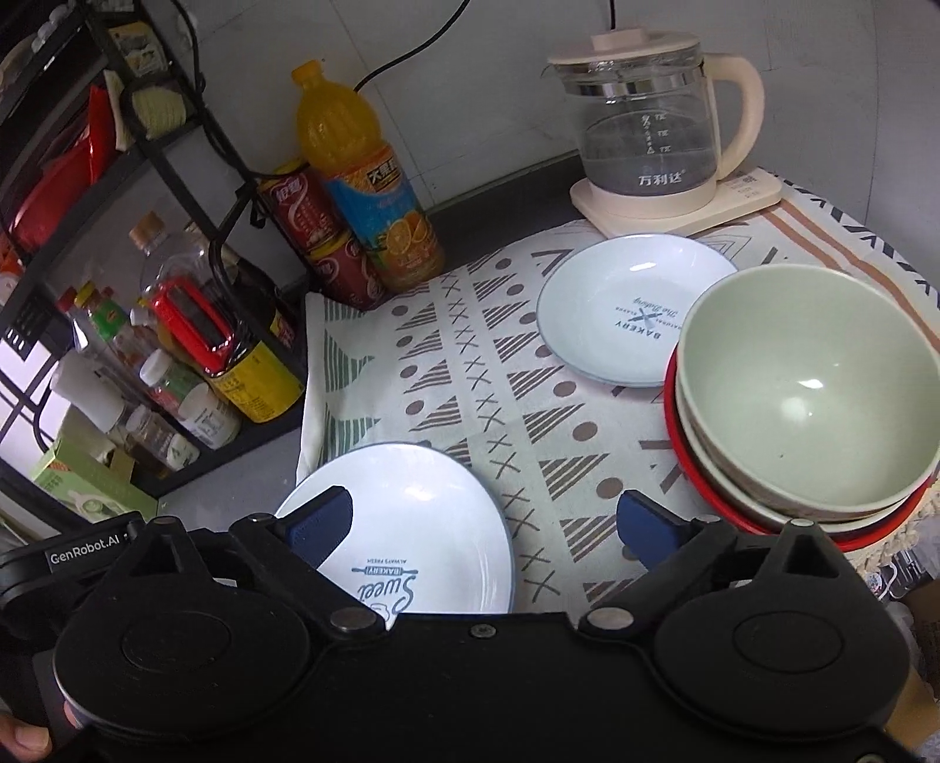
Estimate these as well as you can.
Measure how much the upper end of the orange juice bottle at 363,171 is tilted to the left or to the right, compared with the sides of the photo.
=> 28 degrees to the left
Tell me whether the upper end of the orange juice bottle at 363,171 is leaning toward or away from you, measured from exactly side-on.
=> toward me
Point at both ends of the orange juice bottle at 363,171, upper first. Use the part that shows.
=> 306,63 and 422,282
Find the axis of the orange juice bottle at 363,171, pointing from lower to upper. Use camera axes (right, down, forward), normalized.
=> [-0.36, -0.67, -0.64]
